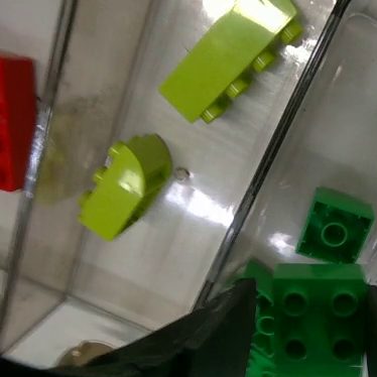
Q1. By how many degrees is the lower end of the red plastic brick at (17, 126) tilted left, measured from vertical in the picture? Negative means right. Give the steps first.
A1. Ends: lower (9, 191); upper (25, 57)
Result: 7

